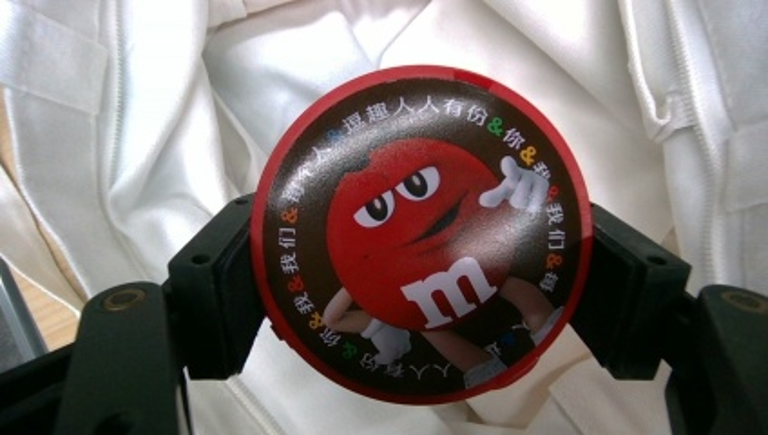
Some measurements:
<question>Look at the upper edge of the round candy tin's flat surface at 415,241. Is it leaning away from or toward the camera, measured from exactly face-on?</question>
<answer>Toward</answer>
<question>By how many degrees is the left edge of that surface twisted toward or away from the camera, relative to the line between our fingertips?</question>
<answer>0°</answer>
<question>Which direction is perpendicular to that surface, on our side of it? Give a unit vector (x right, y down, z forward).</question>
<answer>[0.01, 0.10, -1.00]</answer>
